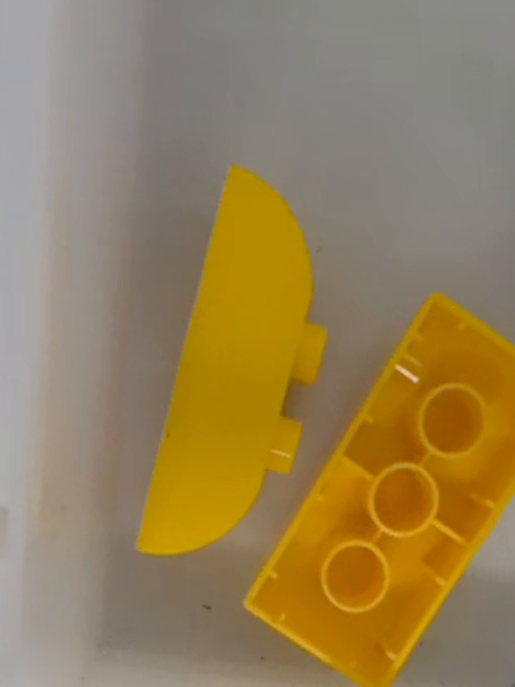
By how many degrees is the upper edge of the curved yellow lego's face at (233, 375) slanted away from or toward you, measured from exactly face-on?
away by 1°

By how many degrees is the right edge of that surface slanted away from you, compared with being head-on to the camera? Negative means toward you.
-2

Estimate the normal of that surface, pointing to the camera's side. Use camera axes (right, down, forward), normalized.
x=-0.02, y=-0.06, z=-1.00

